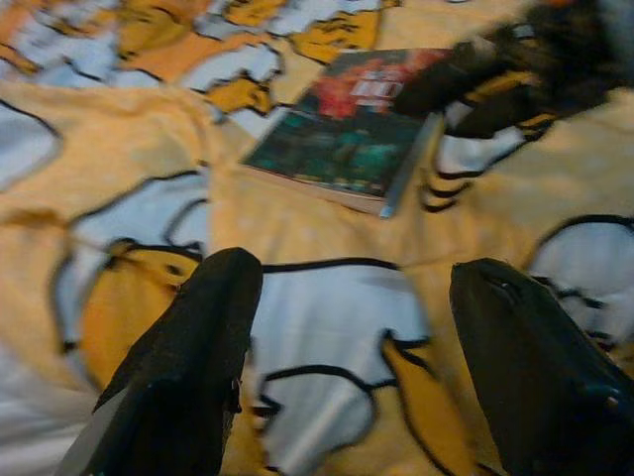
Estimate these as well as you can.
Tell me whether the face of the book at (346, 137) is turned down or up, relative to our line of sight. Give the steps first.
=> Normal (right, down, forward): x=-0.22, y=-0.61, z=-0.76
Result: Up.
